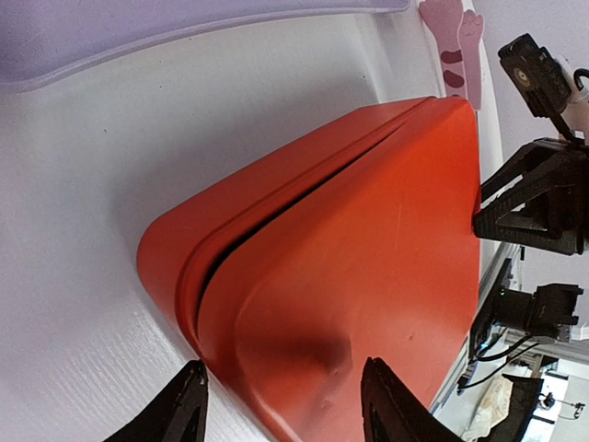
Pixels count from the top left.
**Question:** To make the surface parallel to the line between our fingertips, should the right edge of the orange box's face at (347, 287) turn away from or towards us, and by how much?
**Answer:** Turn it 39° towards us

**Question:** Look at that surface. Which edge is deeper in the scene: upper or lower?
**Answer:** Lower

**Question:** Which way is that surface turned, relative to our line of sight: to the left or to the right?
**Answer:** Right

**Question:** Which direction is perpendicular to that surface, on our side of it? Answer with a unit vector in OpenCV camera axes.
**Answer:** [0.65, 0.09, -0.75]

